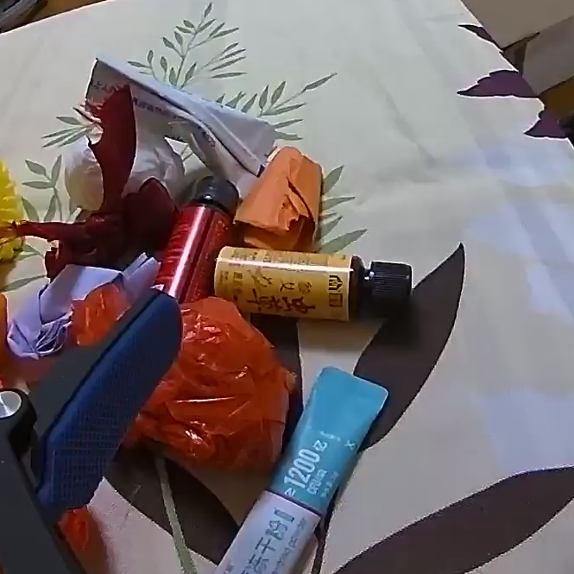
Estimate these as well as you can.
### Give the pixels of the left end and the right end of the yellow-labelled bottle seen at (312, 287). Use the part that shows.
(214, 275) and (411, 296)

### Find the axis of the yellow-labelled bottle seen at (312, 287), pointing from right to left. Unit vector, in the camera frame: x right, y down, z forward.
[-0.98, -0.11, 0.14]

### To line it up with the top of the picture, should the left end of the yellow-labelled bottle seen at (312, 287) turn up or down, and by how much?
turn it 6 deg down

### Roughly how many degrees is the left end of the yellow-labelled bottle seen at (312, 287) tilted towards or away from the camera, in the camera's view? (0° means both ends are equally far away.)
6 deg away

